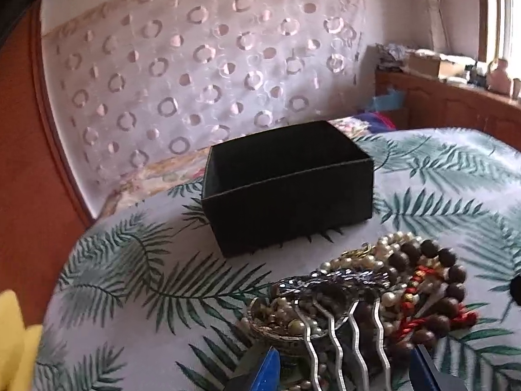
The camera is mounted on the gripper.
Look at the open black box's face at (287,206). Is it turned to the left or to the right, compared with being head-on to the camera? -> right
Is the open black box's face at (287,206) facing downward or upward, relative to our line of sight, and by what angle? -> 31° down
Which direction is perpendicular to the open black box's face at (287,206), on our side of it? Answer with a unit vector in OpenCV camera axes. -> [0.13, 0.47, -0.87]
